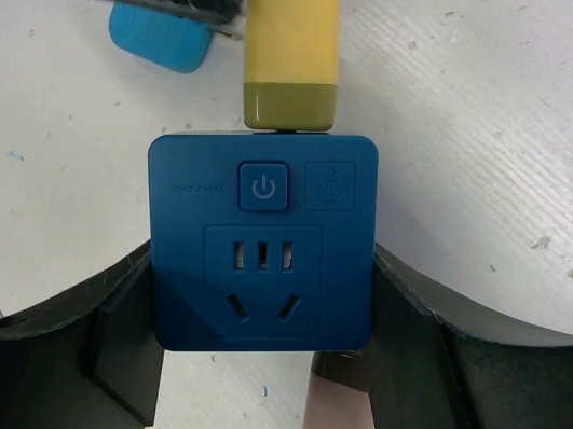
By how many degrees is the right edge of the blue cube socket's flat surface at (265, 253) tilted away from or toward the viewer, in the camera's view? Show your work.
Normal (right, down, forward): (0.04, 0.16, -0.99)
Result: 0 degrees.
